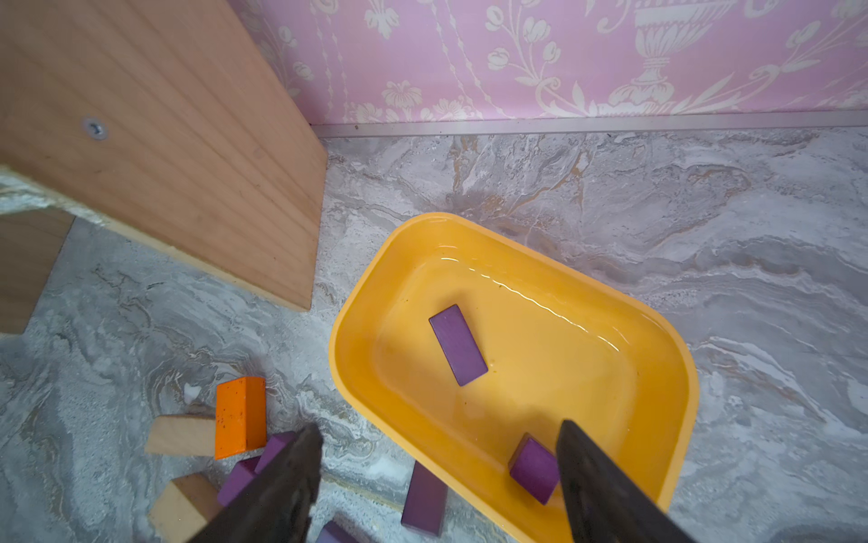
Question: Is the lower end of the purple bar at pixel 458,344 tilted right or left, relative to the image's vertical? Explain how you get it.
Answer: Ends: lower 474,379; upper 443,310
Result: Right.

